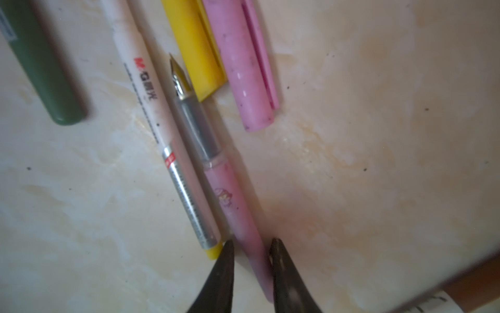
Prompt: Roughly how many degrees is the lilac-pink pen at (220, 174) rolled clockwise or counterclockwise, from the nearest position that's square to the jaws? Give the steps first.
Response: Ends: upper (167, 57); lower (276, 298)
Axis, lower to upper (right, down, forward): x=-0.38, y=-0.89, z=-0.27
Fingers: x=0.00, y=-0.49, z=0.87
Result: CCW by 22 deg.

